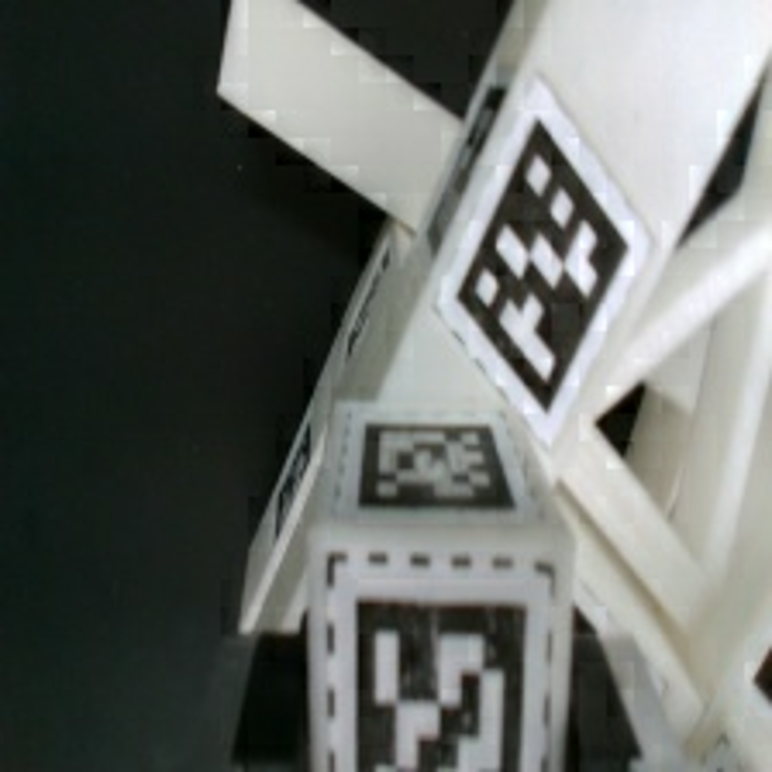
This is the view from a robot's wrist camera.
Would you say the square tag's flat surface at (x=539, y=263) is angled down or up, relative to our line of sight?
down

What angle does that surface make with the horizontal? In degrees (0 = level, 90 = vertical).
3 deg

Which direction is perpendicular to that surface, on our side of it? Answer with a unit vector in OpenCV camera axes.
(-0.04, 0.30, -0.95)

